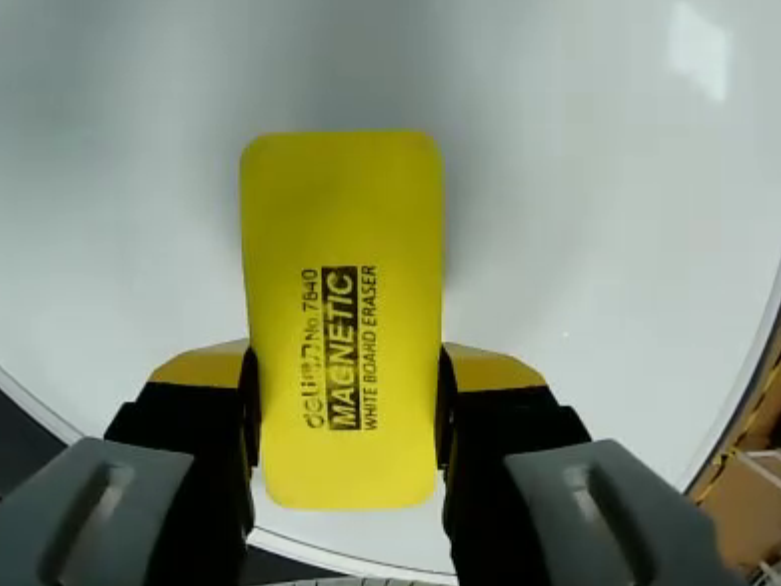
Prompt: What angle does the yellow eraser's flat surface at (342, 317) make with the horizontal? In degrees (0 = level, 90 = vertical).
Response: 3°

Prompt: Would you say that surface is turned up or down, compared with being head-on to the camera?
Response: Down

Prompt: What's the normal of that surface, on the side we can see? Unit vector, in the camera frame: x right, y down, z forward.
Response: (0.08, 0.21, -0.97)

